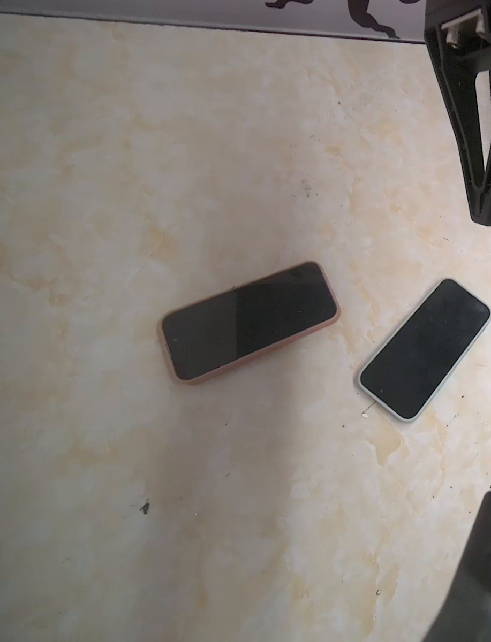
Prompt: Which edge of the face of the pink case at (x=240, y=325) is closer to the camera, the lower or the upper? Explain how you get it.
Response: Normal (right, down, forward): [-0.38, -0.35, -0.86]
Result: lower

